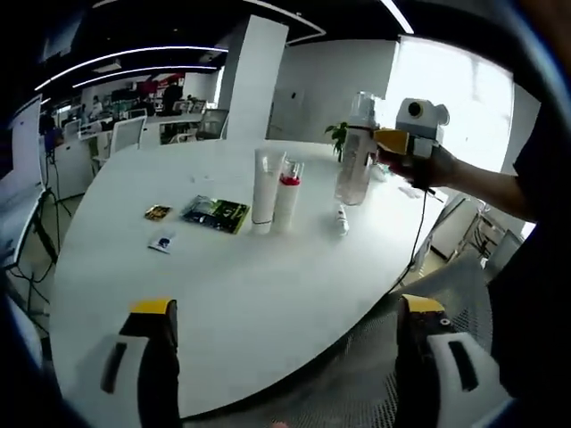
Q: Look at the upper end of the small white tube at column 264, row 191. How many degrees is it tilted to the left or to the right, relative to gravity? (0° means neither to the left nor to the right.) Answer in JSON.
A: {"direction": "left", "degrees": 2}
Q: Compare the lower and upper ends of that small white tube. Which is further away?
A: lower
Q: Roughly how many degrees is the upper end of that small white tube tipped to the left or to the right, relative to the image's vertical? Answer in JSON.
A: {"direction": "right", "degrees": 6}
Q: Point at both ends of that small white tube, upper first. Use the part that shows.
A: column 270, row 148 and column 260, row 234
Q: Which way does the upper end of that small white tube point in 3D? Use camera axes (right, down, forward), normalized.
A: (0.15, -0.84, -0.52)
